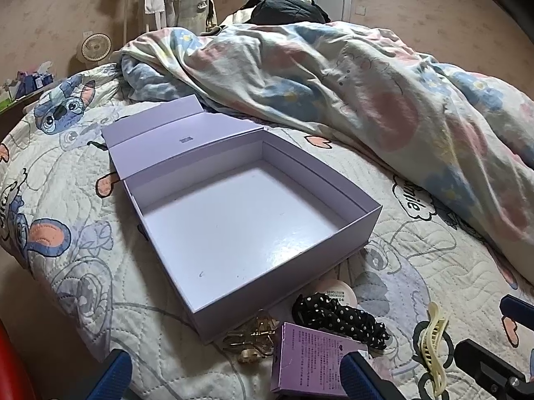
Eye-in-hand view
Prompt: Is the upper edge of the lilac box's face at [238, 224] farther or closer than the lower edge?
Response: farther

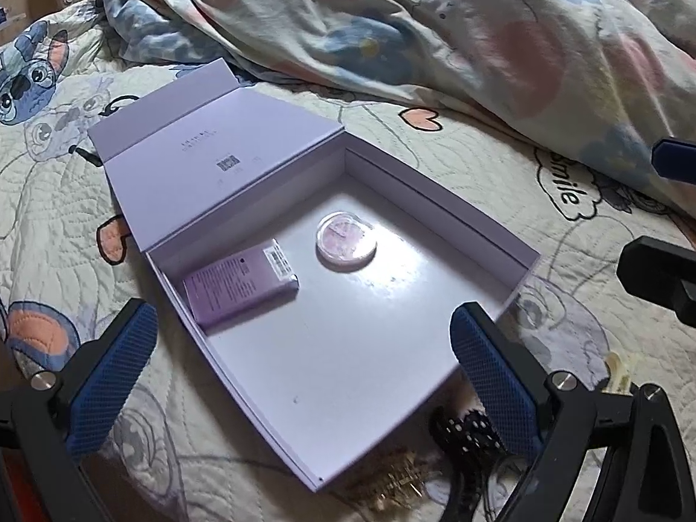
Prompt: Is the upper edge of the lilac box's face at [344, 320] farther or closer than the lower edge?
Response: farther

